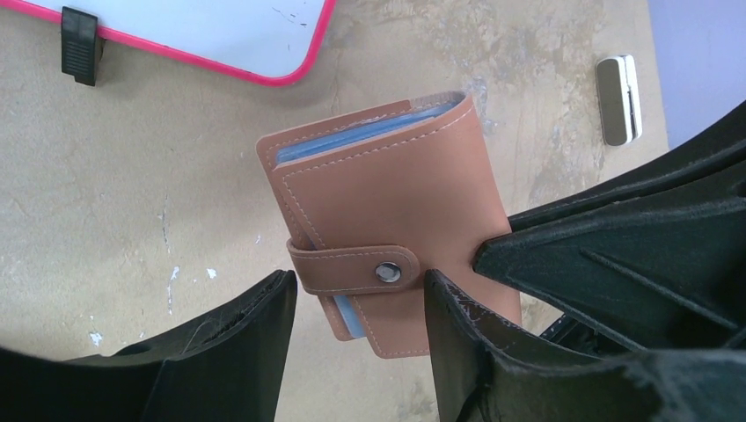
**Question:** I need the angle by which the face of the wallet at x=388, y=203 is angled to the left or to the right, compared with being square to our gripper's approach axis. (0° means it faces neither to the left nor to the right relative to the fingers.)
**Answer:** to the left by 1 degree

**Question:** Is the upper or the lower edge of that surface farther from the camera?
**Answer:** the lower edge

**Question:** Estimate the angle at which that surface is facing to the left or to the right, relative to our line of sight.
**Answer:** 0 degrees

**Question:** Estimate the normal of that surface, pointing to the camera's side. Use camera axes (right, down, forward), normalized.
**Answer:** x=-0.03, y=0.49, z=-0.87

